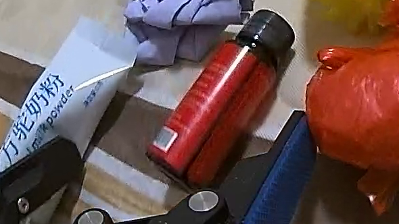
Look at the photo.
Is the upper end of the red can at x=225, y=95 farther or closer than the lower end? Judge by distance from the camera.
Farther
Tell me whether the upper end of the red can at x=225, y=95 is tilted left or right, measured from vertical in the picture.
Right
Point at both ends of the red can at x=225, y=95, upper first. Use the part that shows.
x=278, y=15 and x=176, y=177
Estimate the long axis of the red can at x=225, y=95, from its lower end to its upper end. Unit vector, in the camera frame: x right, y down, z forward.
(0.54, -0.81, 0.23)
